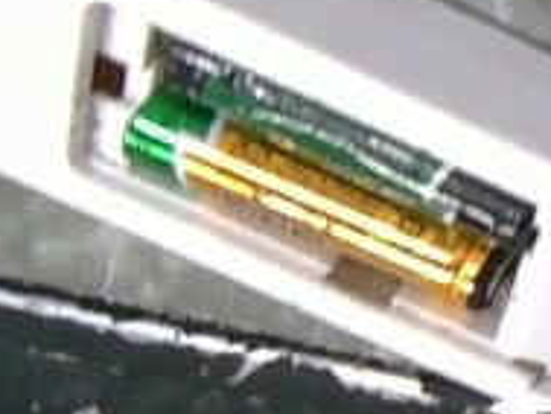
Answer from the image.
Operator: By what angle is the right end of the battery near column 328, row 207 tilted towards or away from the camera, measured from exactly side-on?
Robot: towards the camera by 19 deg
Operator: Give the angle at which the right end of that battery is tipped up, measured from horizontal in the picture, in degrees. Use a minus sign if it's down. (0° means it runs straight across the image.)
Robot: -24
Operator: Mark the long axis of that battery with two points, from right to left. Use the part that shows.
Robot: column 505, row 286 and column 130, row 117
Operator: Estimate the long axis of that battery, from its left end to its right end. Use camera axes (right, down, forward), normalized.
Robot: (0.82, 0.45, -0.35)
